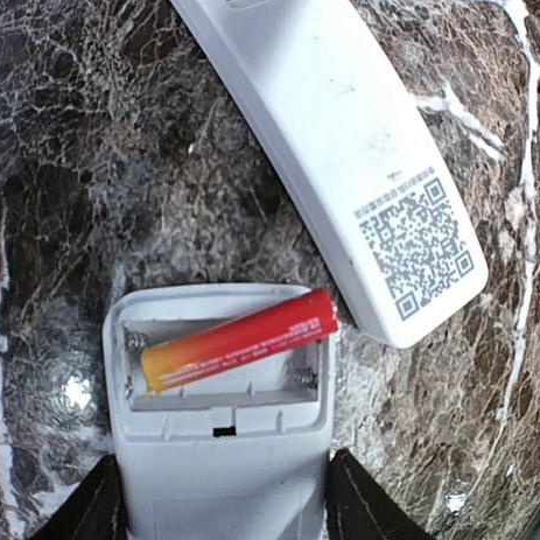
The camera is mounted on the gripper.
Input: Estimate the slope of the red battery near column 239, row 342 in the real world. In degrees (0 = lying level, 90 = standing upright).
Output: 11°.
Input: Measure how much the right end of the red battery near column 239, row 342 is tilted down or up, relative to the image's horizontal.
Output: 20° up.
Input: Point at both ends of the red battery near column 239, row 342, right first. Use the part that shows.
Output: column 334, row 307 and column 144, row 374
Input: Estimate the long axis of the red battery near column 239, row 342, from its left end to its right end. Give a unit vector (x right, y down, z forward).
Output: x=0.93, y=-0.36, z=-0.01
